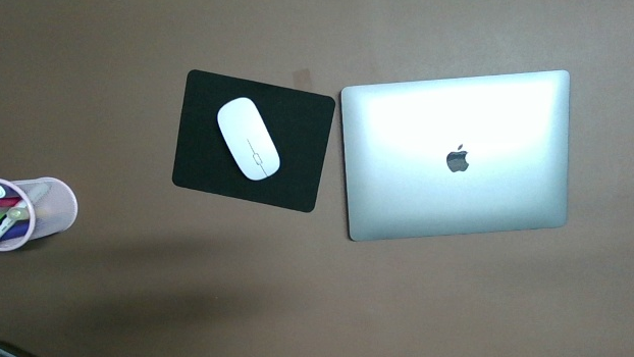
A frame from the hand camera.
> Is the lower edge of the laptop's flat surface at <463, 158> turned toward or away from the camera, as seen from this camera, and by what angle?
0°
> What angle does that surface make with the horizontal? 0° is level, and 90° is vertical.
0°
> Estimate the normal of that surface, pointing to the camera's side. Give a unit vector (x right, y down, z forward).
[-0.01, 0.04, -1.00]
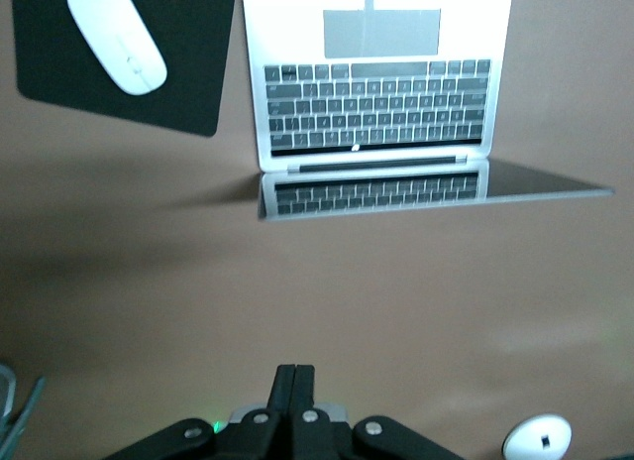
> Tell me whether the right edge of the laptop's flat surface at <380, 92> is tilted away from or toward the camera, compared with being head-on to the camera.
Away
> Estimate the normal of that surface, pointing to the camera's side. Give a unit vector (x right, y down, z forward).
[0.14, 0.36, -0.92]
